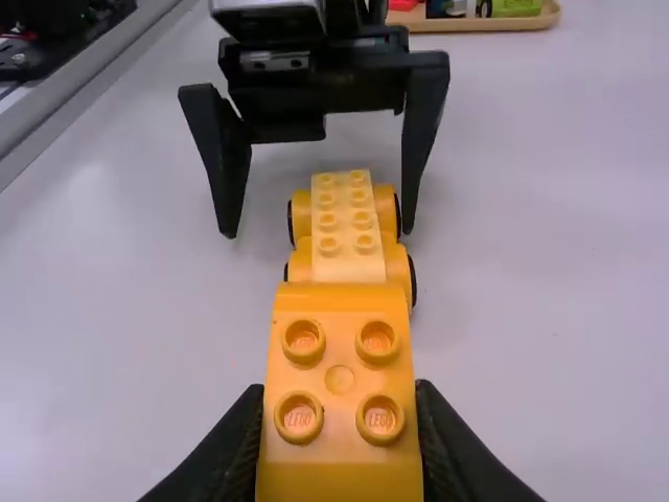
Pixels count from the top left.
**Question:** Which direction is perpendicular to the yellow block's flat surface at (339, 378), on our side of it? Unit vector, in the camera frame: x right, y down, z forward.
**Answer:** x=-0.03, y=-0.56, z=-0.83

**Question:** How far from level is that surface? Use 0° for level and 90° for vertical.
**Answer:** 10 degrees.

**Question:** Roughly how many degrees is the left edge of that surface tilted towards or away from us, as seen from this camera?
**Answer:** Away by 1 degree.

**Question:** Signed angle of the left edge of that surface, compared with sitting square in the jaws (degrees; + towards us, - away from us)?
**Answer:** -1

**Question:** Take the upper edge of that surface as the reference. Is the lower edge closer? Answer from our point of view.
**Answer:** Yes.

